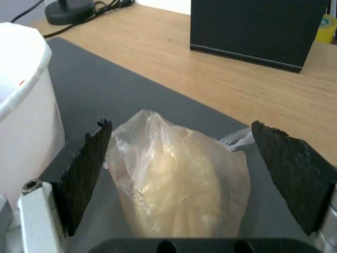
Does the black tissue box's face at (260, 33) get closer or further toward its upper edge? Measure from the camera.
Closer.
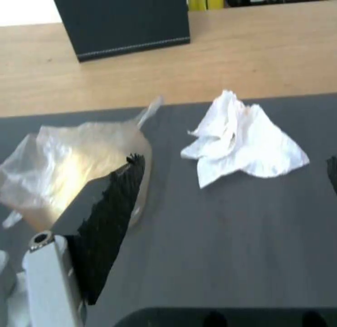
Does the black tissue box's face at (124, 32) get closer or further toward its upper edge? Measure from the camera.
Closer.
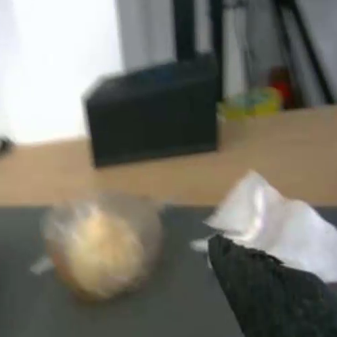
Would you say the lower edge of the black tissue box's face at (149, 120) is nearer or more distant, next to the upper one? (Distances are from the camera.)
More distant.
